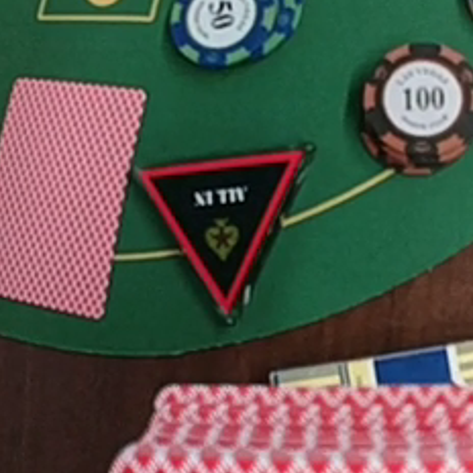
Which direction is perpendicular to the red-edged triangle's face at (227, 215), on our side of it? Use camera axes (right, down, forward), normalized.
(-0.27, -0.08, -0.96)

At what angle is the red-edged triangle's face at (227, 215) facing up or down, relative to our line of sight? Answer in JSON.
{"direction": "up", "degrees": 6}

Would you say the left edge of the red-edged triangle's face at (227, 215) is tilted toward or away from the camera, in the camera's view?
Away

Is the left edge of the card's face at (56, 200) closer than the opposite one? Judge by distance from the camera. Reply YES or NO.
NO

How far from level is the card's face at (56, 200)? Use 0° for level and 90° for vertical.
0 degrees

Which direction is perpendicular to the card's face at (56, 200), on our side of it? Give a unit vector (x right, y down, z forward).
(-0.27, -0.08, -0.96)

